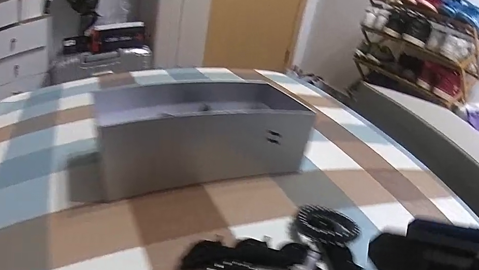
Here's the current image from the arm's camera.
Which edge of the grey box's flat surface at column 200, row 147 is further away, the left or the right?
The right edge
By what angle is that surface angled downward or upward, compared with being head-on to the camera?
Downward by 28 degrees
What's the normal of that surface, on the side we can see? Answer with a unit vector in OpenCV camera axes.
[0.42, 0.42, -0.80]
